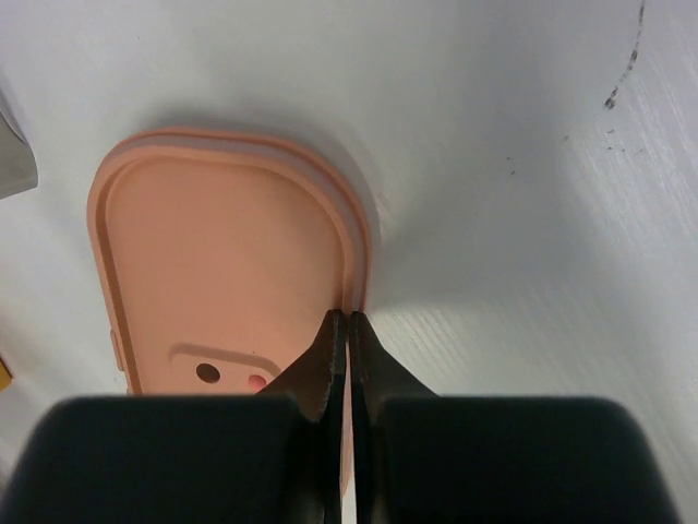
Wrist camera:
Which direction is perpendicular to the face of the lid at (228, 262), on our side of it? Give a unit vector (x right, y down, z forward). (-0.22, 0.47, -0.85)
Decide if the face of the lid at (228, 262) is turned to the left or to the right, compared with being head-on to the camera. To the left.
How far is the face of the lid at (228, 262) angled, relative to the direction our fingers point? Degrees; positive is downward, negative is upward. -21
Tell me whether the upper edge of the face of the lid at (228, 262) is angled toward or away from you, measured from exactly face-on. Toward me.
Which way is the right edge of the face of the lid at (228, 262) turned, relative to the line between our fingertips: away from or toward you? Toward me.
